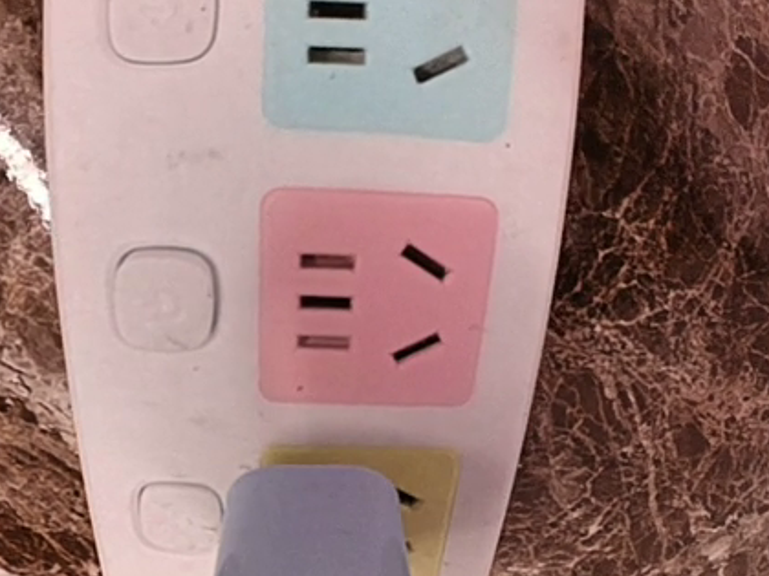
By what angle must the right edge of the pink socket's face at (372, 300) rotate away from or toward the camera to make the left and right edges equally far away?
Turn it toward the camera by 4°
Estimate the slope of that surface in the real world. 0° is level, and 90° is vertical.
3°
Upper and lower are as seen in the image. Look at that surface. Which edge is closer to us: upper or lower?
The upper edge
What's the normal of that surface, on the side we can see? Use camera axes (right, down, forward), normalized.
[0.09, 0.36, -0.93]
